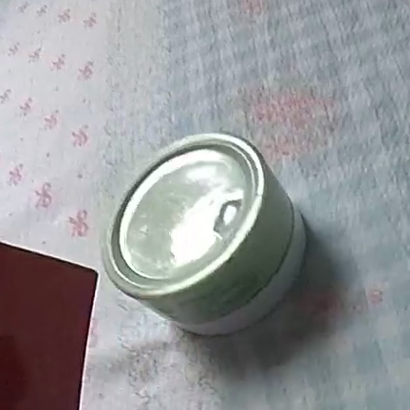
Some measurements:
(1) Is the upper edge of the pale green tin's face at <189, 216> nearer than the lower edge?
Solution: no
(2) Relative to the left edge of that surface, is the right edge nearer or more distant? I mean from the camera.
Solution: nearer
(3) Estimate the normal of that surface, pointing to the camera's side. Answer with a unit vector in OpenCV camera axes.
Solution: [-0.48, -0.48, -0.73]
